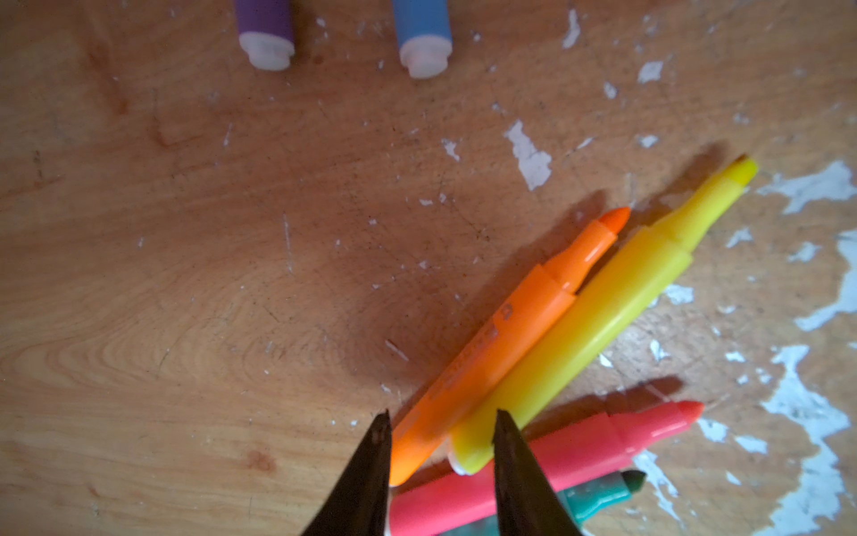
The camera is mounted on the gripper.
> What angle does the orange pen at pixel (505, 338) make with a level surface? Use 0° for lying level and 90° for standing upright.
2°
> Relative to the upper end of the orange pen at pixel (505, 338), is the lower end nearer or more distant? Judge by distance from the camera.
more distant
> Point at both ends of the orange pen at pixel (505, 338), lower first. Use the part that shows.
(382, 472) and (625, 205)
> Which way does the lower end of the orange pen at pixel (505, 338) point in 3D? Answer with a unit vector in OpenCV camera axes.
[-0.60, 0.74, 0.30]
